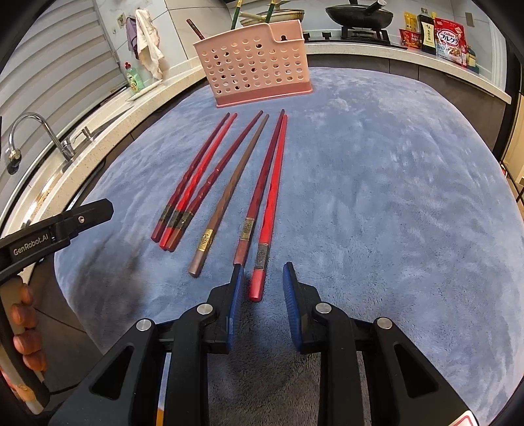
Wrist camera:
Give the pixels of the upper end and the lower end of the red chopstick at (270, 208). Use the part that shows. (286, 115) and (254, 301)
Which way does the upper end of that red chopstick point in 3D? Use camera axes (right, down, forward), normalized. x=0.16, y=-0.79, z=0.59
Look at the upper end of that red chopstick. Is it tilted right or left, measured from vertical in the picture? Right.
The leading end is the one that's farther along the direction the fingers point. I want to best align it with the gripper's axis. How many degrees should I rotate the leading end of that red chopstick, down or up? Turn it 40° down.
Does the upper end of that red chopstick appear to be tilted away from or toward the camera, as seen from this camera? Away from the camera.
